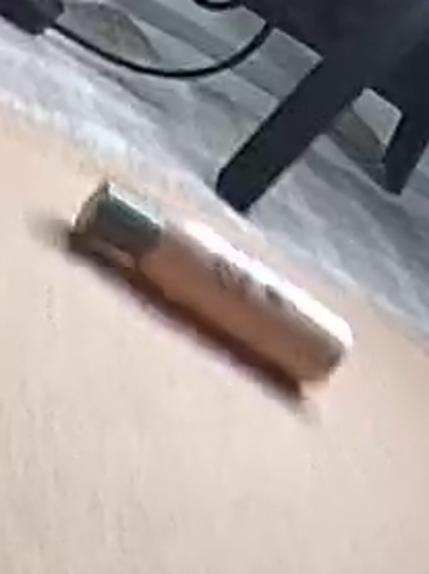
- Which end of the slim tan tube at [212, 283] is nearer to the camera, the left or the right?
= The left end
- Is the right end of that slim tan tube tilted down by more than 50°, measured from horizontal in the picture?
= No
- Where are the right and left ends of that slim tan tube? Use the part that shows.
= [337, 366] and [82, 207]
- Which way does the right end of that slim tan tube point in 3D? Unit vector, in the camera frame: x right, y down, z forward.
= (0.81, 0.53, 0.25)
